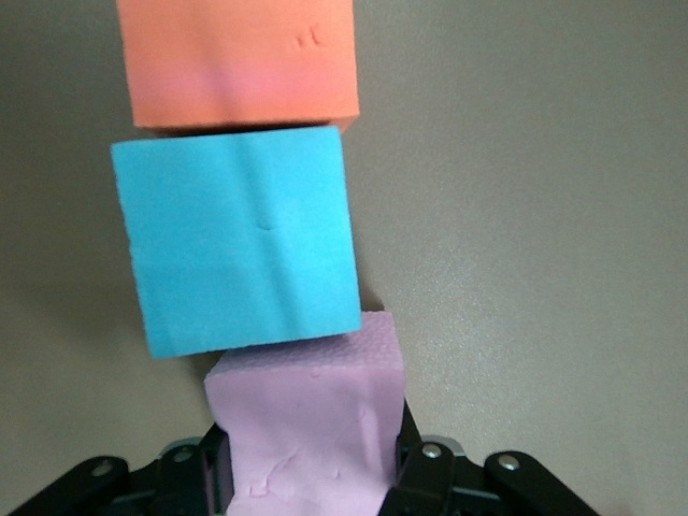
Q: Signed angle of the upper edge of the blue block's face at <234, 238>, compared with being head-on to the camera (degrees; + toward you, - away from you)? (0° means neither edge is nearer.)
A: 5
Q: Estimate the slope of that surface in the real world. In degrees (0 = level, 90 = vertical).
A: 2 deg
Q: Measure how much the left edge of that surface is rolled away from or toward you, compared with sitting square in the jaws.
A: 6 deg toward me
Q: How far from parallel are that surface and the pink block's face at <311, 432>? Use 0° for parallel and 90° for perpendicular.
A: 6 deg
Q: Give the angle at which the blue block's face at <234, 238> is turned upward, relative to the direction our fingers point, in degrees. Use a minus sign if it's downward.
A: -1
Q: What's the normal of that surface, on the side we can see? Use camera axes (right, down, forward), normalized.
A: x=0.10, y=0.13, z=-0.99
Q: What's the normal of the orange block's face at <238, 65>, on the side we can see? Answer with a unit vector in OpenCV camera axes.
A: x=0.10, y=0.17, z=-0.98
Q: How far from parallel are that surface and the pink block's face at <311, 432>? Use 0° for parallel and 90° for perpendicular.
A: 5 deg
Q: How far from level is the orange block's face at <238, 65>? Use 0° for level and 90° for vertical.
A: 1 deg
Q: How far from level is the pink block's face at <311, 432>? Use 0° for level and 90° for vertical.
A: 5 deg
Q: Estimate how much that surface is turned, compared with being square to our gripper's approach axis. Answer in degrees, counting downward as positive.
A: 3
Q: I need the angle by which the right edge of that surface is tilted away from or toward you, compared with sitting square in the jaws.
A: 0 deg
